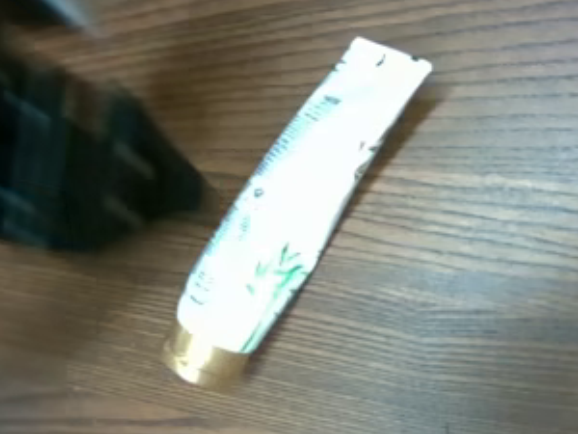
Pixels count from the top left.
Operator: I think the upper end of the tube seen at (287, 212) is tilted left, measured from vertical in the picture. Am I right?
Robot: no
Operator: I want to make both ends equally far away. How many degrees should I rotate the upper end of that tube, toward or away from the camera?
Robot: turn it 3 degrees away from the camera
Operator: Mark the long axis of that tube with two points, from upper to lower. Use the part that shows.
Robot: (394, 39) and (185, 378)
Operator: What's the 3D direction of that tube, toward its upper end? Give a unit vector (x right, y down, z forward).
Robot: [0.53, -0.85, -0.05]
